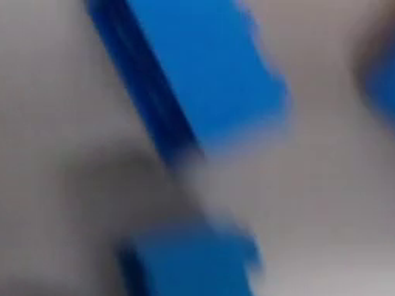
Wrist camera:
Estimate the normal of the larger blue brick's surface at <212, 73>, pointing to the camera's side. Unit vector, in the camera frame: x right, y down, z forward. [0.29, -0.14, -0.95]
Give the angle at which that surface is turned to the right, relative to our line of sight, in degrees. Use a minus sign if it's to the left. 19
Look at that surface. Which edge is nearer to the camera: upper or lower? The lower edge.
